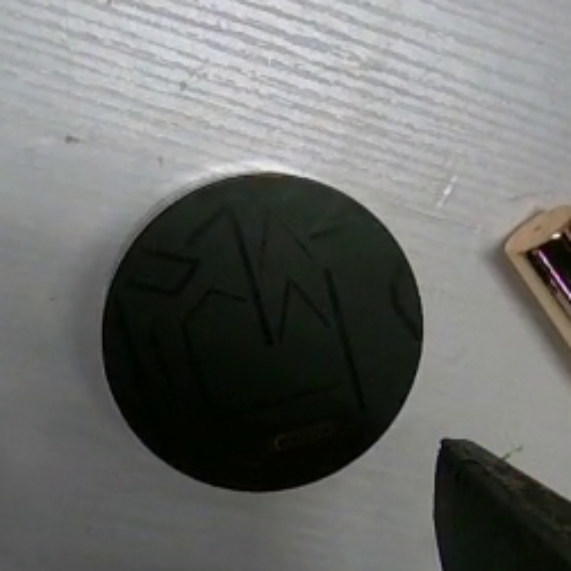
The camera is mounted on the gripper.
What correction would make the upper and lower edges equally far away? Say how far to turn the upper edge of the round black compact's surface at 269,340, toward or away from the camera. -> turn it 11° away from the camera
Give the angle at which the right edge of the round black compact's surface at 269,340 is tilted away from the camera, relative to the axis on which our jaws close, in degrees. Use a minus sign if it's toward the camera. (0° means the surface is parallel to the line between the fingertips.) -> 6
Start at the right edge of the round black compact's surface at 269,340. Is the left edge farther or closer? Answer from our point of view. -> closer
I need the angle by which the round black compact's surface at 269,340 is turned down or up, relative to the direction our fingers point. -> 39° up
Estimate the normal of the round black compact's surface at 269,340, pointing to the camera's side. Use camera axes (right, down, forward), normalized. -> (0.18, 0.13, -0.98)
